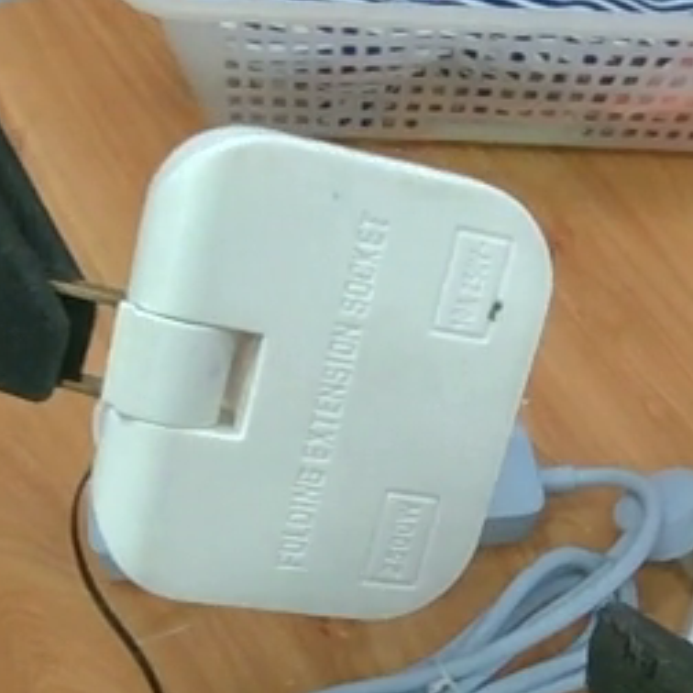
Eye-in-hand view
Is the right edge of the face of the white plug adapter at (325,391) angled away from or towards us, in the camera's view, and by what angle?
10° away from us

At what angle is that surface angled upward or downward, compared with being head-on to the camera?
15° downward

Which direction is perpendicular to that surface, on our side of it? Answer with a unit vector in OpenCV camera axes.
(0.19, 0.22, -0.96)

